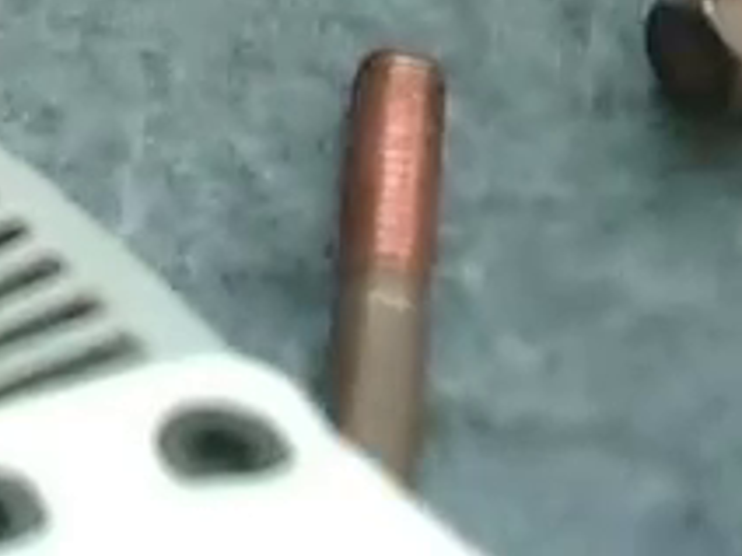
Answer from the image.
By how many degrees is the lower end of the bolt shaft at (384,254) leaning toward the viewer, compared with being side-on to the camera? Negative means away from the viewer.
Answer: 23
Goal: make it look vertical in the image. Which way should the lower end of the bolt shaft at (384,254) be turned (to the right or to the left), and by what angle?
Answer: Turn it 3° right
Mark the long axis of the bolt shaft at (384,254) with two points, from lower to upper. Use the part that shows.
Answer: (373,472) and (394,49)
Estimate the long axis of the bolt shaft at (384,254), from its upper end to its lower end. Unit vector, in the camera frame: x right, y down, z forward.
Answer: [-0.11, 0.92, -0.38]
